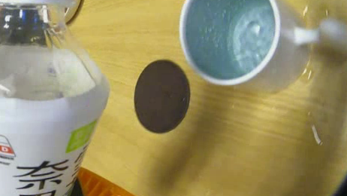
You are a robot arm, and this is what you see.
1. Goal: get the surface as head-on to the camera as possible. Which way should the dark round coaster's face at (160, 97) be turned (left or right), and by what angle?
Turn it right by 42 deg.
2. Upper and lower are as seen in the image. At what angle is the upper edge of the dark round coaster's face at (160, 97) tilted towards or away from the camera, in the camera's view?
Away by 3 deg.
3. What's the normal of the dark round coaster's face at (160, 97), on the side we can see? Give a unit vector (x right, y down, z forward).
(-0.63, -0.03, -0.78)
